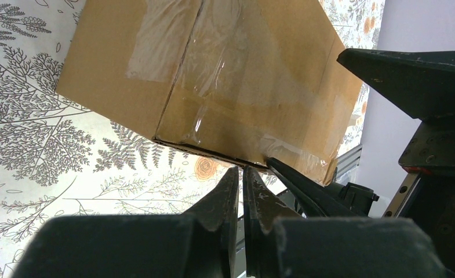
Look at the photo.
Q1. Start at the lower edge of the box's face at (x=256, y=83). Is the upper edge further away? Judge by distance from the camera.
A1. no

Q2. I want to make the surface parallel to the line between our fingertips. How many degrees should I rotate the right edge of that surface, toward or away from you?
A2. turn it 46° toward me

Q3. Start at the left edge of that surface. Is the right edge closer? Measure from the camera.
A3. no

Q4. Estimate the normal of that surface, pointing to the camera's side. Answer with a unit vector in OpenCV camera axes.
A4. x=0.67, y=0.25, z=-0.70

